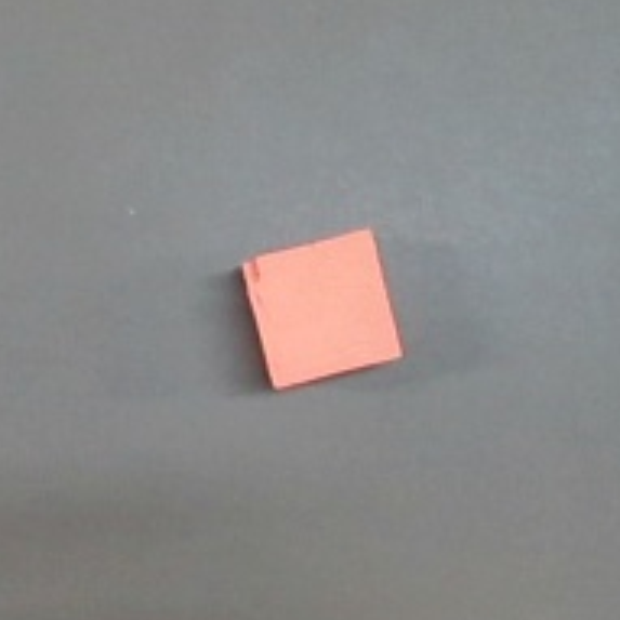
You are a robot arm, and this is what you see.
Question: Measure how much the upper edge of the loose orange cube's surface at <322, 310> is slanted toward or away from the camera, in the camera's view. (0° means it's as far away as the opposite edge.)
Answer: away from the camera by 1°

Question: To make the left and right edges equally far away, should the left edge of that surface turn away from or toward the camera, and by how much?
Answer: turn it away from the camera by 3°

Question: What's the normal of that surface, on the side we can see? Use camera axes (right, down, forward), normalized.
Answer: (0.04, -0.02, -1.00)

